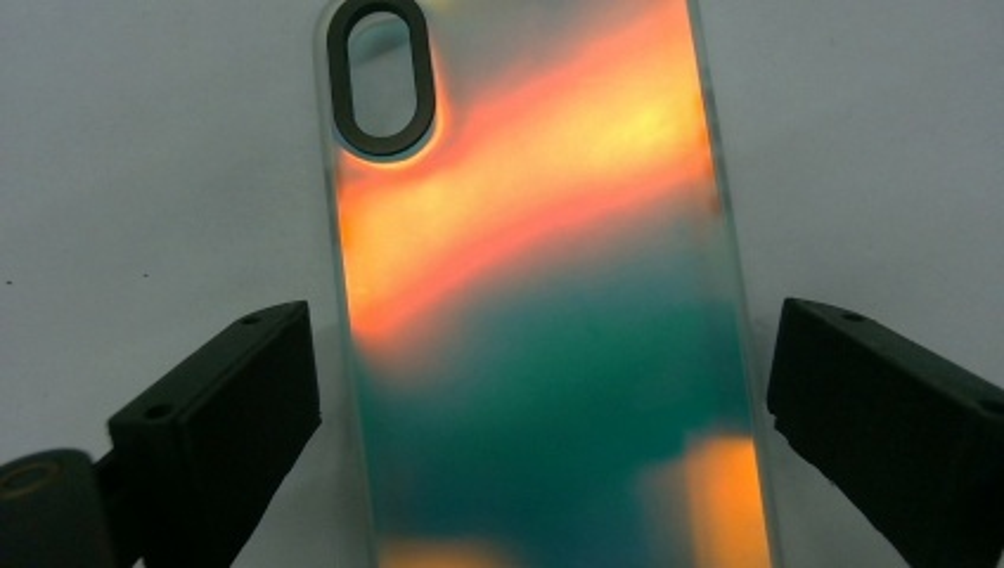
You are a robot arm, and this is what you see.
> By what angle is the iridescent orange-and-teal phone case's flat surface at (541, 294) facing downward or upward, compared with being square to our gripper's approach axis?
20 deg up
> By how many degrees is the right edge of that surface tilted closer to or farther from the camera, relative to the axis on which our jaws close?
2 deg closer
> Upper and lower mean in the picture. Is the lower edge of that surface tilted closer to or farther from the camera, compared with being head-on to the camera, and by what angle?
1 deg closer
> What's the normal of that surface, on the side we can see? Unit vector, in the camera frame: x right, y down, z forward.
x=-0.03, y=-0.04, z=-1.00
